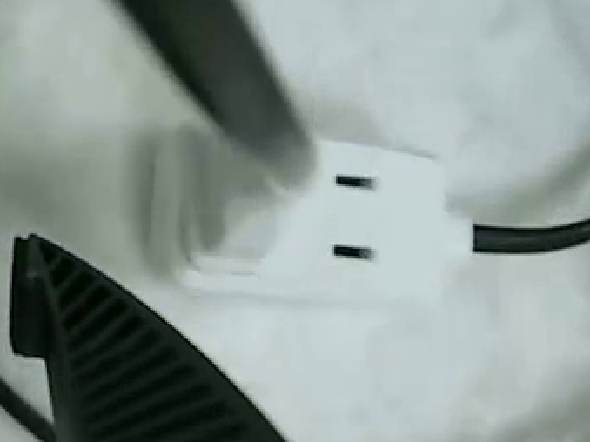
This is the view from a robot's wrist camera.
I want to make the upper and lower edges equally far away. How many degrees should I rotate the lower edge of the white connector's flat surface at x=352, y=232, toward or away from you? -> turn it 5° away from me
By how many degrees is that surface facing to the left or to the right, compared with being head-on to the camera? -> 25° right
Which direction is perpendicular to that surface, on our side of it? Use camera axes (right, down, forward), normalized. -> (0.37, -0.10, -0.93)
